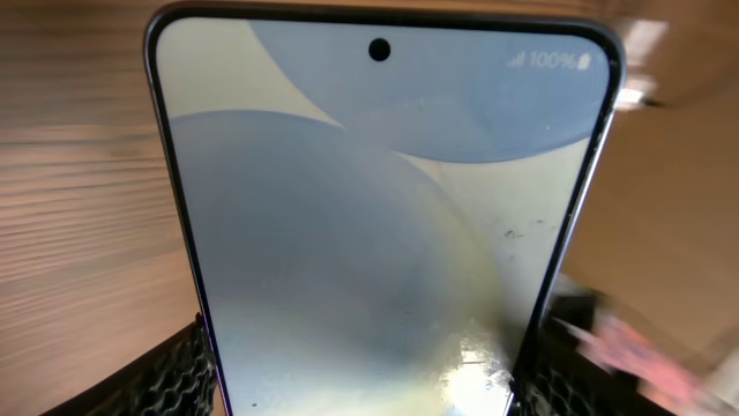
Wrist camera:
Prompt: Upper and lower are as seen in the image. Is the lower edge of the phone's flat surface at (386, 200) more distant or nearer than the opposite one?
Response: More distant

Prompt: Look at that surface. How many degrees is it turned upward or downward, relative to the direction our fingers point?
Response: Down by 1 deg

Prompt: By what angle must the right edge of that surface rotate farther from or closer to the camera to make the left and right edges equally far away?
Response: 0 deg

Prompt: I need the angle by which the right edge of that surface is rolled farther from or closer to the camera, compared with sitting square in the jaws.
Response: Closer by 2 deg

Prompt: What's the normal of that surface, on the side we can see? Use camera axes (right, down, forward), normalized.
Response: x=-0.04, y=0.45, z=-0.89

